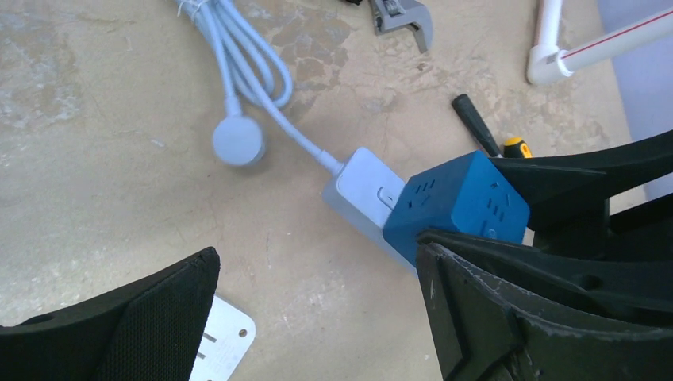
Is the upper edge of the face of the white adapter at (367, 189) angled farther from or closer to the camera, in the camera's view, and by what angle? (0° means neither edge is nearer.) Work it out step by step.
Normal (right, down, forward): (0.36, -0.24, -0.90)
Result: Farther from the camera by 16 degrees
